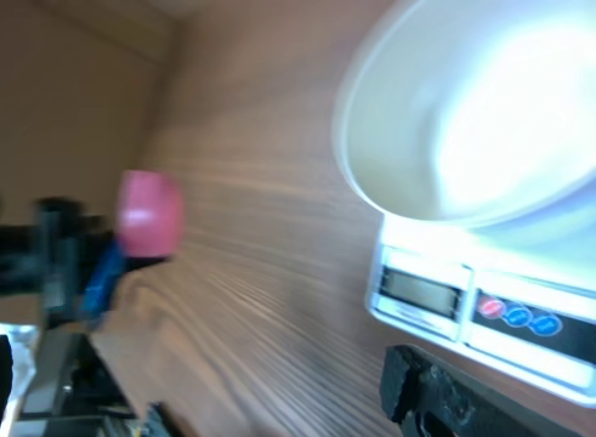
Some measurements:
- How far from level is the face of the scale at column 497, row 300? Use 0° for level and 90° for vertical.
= 6 deg
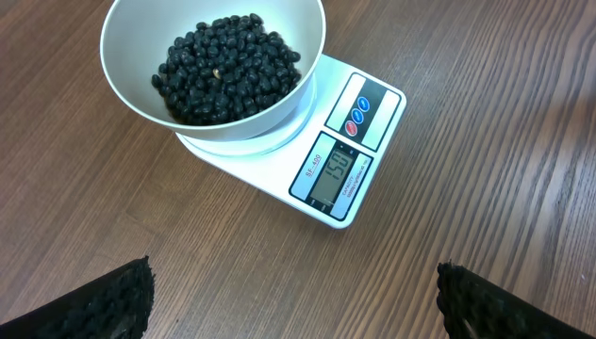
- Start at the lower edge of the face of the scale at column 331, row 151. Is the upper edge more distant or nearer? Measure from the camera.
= more distant
